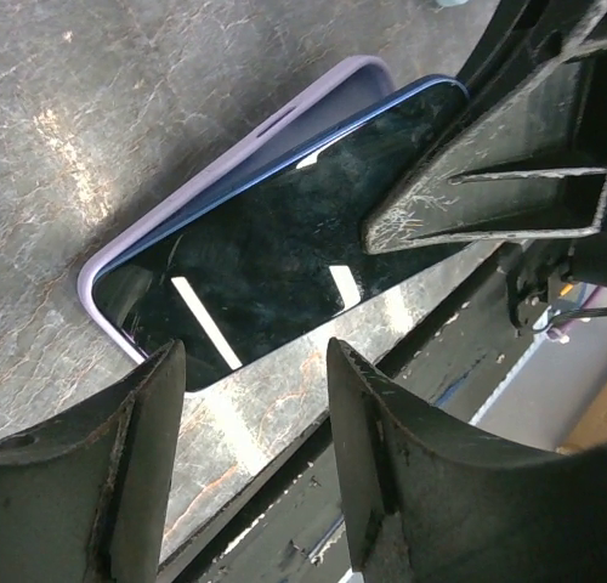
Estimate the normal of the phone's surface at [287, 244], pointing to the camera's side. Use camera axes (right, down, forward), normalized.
(0.22, 0.53, -0.82)
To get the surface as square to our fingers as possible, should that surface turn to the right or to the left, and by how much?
Turn it 9 deg left.
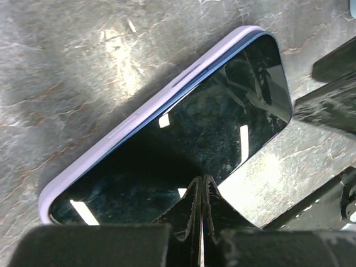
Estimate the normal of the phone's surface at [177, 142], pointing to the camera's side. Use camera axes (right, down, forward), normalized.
(0.42, 0.38, -0.83)
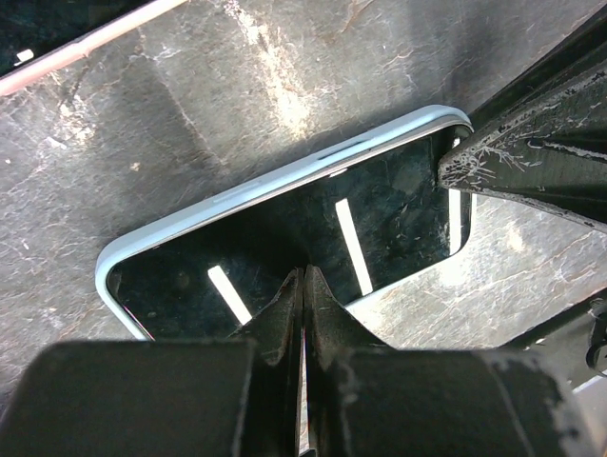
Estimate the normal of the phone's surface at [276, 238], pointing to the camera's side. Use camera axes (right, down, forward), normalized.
(0.33, 0.51, -0.80)
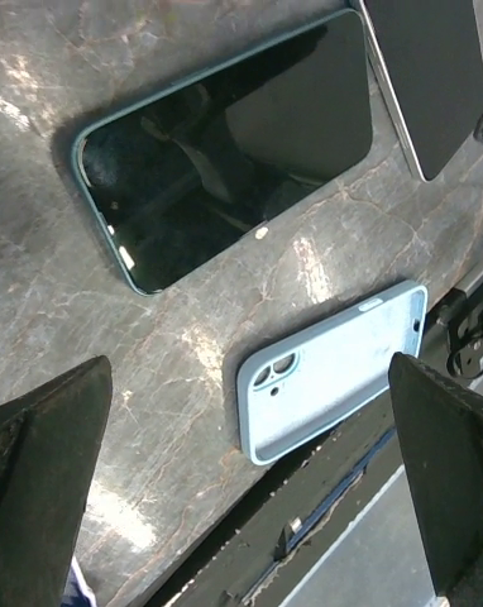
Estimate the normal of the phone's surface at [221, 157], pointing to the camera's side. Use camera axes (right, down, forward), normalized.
(0.60, 0.36, -0.71)
